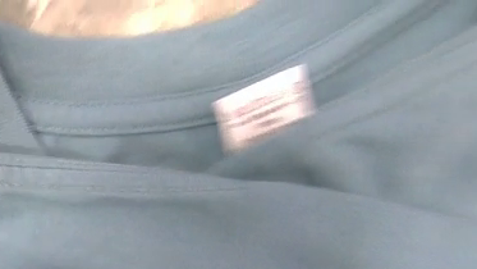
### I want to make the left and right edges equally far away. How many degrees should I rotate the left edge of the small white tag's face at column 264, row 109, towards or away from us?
Turn it 16° away from us

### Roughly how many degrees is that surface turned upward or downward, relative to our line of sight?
5° up

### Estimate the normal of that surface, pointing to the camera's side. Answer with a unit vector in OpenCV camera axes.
[0.23, -0.04, -0.97]

